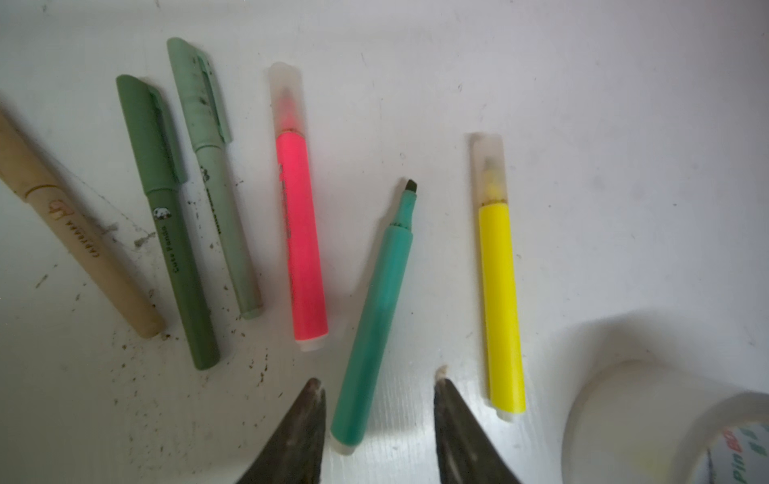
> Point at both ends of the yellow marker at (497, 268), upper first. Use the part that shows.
(488, 131) and (507, 419)
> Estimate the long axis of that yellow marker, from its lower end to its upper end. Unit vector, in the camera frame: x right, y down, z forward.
(-0.02, -0.99, 0.14)
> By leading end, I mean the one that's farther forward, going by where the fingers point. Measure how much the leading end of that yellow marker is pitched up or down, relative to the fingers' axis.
55 degrees up.
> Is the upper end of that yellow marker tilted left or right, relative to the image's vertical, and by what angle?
4 degrees left.
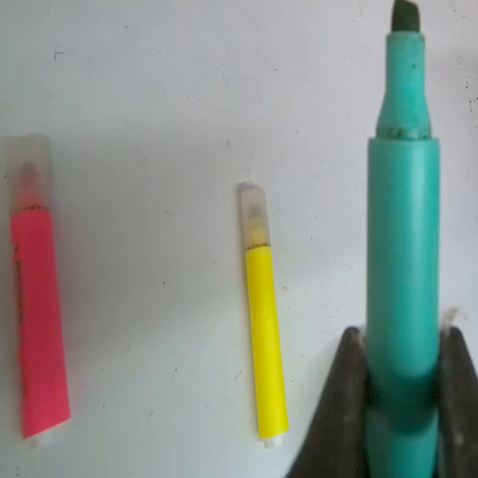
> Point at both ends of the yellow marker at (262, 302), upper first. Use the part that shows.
(251, 183) and (274, 445)
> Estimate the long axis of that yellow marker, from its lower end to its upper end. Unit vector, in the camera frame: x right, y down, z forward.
(-0.12, -0.98, 0.18)
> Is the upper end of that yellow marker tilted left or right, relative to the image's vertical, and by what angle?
5 degrees left.
